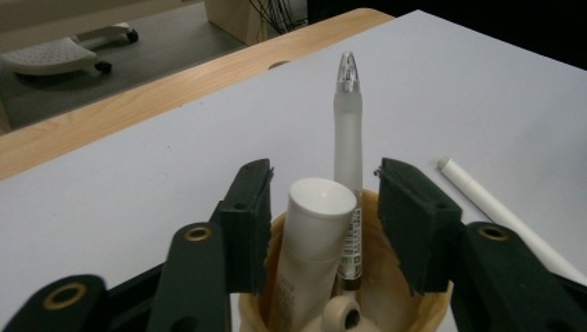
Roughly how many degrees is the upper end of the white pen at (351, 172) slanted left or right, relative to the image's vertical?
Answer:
left by 3°
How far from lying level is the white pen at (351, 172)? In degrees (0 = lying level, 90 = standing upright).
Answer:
49°
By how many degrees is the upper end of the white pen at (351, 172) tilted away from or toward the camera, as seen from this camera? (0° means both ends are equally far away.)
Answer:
toward the camera by 10°
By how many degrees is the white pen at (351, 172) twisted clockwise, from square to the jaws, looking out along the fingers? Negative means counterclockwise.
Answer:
-4
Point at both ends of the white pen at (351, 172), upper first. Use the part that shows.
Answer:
(345, 53) and (357, 294)
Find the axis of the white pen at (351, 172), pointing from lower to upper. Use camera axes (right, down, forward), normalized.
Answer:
x=-0.07, y=-0.99, z=-0.12
